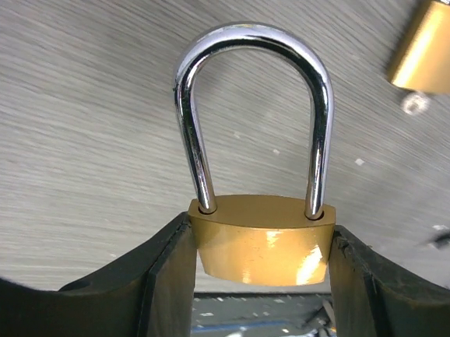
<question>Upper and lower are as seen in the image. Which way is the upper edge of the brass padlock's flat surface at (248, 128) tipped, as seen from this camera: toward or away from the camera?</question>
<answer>toward</answer>
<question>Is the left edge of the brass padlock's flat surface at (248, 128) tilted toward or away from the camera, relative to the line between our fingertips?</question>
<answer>toward</answer>
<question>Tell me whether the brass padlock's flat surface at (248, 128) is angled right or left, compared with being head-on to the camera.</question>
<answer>right</answer>
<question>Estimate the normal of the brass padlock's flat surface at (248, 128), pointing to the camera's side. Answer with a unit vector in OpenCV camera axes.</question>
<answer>[0.26, 0.65, -0.71]</answer>
